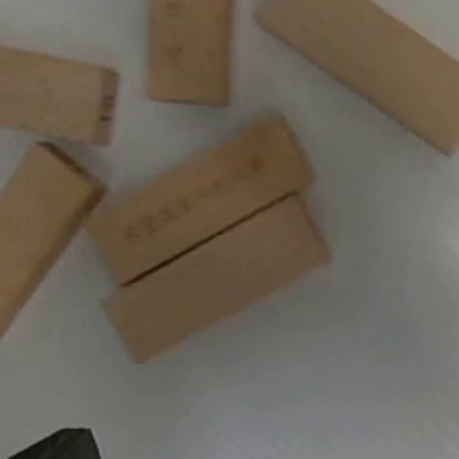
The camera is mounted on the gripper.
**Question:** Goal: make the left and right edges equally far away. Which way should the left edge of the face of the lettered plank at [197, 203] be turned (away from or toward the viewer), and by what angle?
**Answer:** turn it 14 degrees toward the viewer

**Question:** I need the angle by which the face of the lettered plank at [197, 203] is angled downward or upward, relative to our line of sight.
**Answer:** 0 degrees

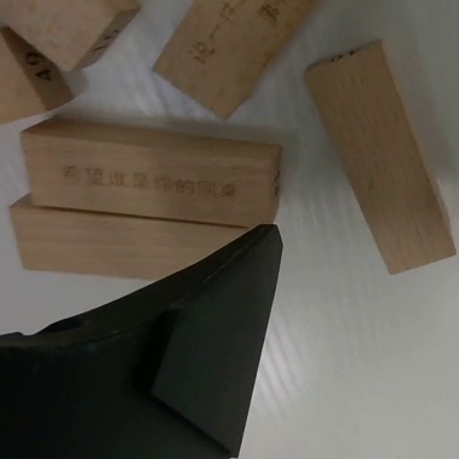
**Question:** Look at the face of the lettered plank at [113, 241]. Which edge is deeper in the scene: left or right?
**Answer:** left

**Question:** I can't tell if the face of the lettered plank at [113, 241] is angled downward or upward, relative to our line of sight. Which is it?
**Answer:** down

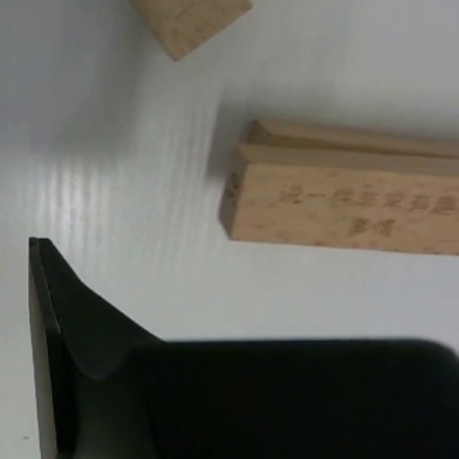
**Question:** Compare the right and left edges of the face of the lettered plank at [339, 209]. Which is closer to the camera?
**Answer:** left

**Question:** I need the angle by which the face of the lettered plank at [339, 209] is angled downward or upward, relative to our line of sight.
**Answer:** 27 degrees down

